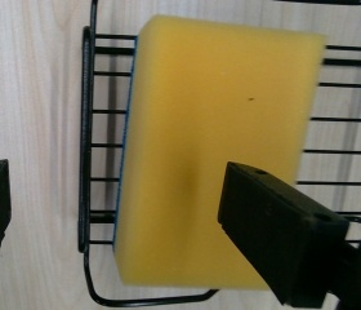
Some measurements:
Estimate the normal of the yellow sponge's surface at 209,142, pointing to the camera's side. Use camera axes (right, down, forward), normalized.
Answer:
x=0.35, y=0.17, z=-0.92
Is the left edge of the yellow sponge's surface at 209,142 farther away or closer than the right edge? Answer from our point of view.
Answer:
closer
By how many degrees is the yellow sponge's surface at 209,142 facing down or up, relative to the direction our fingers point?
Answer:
up by 8°
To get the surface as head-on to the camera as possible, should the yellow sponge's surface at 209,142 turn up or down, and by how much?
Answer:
turn it up by 8°
